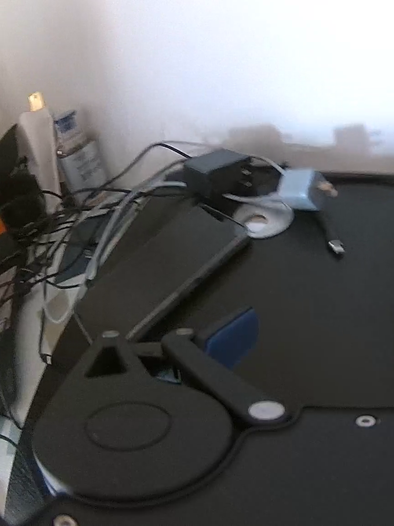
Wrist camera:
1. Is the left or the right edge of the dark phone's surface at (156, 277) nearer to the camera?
right
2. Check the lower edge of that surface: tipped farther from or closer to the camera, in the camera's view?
closer
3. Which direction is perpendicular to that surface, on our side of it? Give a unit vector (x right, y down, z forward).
x=-0.29, y=-0.69, z=-0.66
